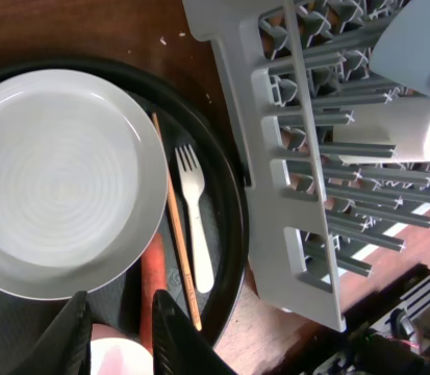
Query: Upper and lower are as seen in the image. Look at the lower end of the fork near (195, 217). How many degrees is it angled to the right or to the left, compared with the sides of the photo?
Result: 7° right
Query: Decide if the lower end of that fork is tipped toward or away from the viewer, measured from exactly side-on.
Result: away
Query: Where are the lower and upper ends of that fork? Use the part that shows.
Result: (204, 292) and (186, 145)
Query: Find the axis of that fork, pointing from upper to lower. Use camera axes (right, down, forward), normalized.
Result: (0.10, 0.94, 0.32)
